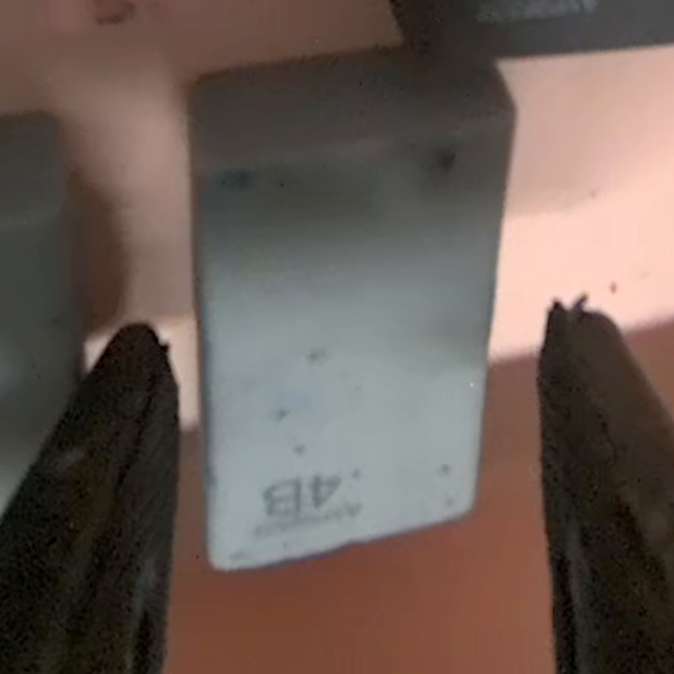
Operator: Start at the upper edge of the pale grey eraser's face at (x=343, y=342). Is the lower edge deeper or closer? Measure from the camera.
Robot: deeper
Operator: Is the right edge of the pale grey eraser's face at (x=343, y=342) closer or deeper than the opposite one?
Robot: deeper
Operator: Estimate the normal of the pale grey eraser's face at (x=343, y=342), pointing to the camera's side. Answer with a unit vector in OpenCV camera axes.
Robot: x=0.20, y=0.76, z=-0.61
